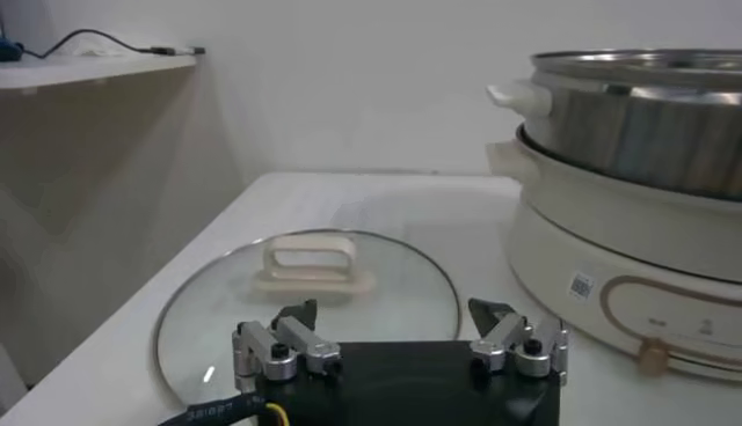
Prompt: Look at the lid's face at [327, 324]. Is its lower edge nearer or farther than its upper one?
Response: nearer

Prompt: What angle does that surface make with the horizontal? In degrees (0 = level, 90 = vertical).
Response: 1 degree

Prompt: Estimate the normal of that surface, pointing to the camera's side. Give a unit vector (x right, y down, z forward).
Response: [-0.01, -0.90, -0.44]

